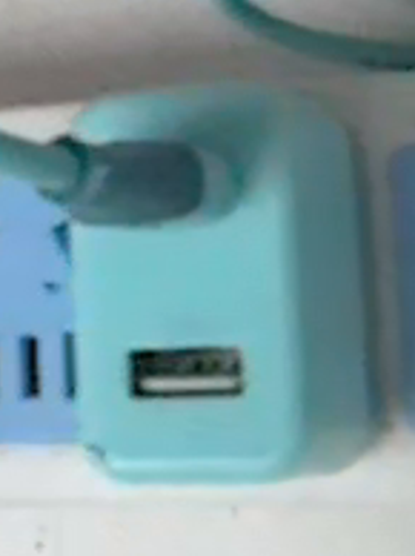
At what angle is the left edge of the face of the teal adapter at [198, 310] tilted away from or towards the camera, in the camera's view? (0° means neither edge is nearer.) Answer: 13 degrees away
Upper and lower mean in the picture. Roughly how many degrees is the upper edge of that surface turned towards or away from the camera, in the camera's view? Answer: 1 degree away
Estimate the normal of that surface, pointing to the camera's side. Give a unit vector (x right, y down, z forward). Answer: x=-0.23, y=-0.03, z=-0.97
